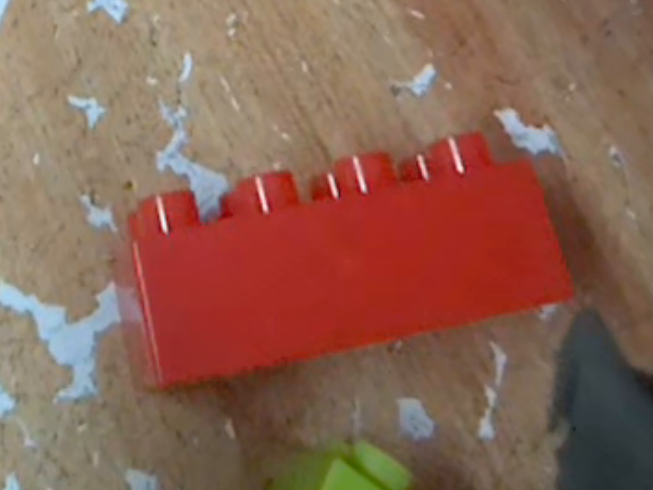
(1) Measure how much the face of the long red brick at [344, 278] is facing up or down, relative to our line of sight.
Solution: 8 degrees down.
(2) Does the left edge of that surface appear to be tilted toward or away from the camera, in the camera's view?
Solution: Toward the camera.
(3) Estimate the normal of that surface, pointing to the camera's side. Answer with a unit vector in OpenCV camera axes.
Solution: [0.24, 0.11, -0.97]
